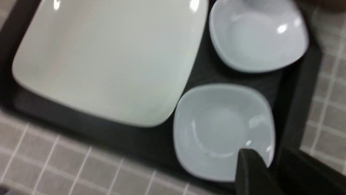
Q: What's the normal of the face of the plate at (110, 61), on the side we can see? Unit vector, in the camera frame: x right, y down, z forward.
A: (0.00, -0.23, -0.97)
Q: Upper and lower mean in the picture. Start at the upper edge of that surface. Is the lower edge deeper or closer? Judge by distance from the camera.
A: closer
